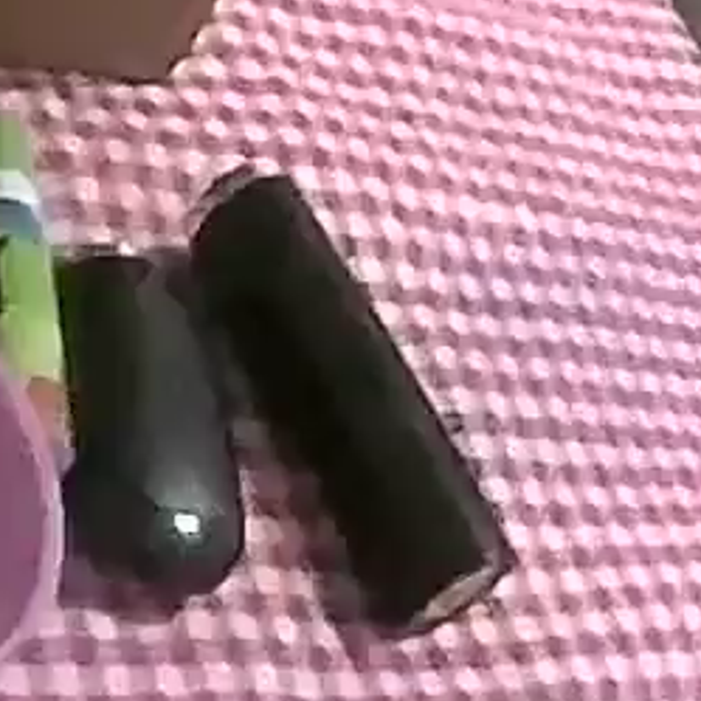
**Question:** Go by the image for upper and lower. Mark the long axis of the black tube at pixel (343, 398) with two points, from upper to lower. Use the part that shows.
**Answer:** (209, 192) and (467, 610)

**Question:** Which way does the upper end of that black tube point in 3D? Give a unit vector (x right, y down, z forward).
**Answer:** x=-0.55, y=-0.77, z=0.32

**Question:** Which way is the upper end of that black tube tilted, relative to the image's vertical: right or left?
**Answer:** Left

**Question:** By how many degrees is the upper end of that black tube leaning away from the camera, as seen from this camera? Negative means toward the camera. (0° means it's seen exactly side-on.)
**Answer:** 18

